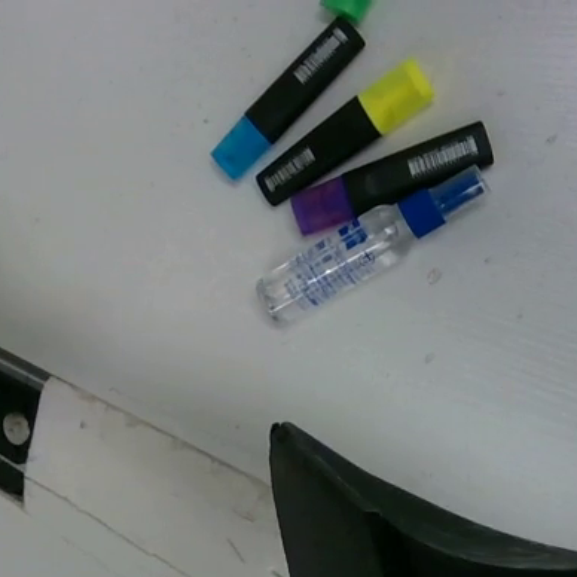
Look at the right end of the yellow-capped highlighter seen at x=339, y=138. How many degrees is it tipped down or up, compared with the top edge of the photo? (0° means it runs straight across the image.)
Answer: 35 degrees up.
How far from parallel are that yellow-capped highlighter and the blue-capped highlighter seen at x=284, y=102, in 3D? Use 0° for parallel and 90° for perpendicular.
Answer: 13 degrees.
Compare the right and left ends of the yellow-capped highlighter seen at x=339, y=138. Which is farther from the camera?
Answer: Left.
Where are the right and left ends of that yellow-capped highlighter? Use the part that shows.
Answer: x=426, y=78 and x=261, y=191
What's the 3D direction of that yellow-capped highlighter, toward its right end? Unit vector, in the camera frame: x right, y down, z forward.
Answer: [0.82, -0.46, -0.34]
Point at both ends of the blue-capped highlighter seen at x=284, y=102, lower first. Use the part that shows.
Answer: x=221, y=169 and x=354, y=27
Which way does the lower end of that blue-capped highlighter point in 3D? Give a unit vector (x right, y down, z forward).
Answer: [-0.73, 0.64, 0.24]
